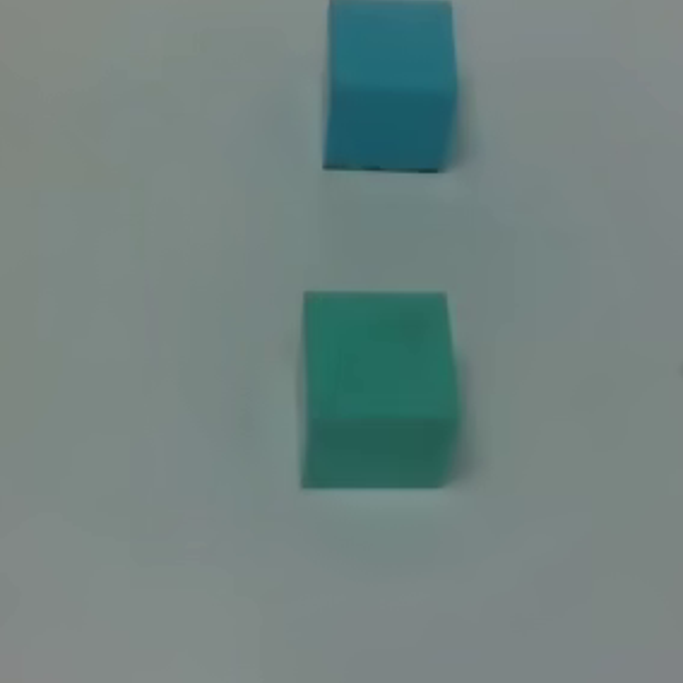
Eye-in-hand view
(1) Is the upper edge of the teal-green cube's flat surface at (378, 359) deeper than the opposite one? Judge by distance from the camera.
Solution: yes
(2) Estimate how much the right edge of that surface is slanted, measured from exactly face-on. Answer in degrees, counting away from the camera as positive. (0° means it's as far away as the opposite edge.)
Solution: 5
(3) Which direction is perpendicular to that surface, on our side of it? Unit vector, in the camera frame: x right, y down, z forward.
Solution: x=0.05, y=-0.55, z=-0.84
